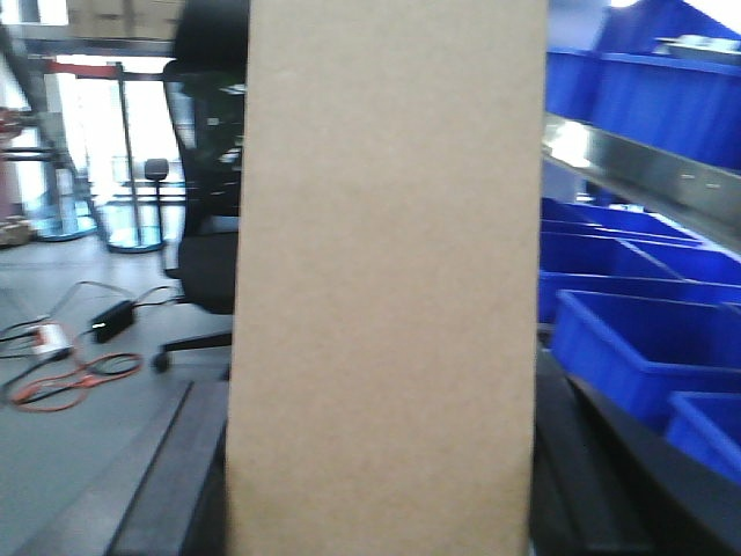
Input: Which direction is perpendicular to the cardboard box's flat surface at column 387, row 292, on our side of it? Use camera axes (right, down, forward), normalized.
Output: (0.03, 0.00, -1.00)
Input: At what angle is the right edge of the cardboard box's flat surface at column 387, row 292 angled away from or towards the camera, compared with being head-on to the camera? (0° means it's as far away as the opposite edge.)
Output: 4 degrees away
